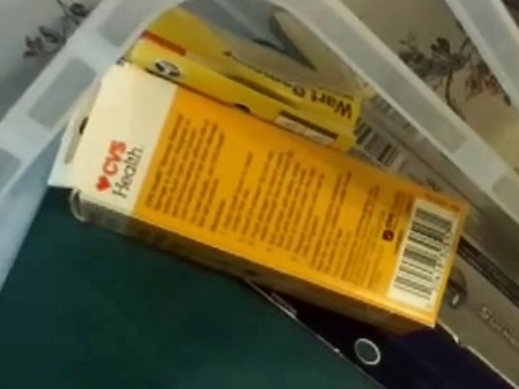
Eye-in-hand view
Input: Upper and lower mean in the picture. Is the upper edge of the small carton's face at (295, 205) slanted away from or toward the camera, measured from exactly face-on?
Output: away from the camera
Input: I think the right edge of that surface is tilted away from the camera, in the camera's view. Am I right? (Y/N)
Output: Y
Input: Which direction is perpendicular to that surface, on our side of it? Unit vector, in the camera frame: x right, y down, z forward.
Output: [0.17, -0.19, -0.97]
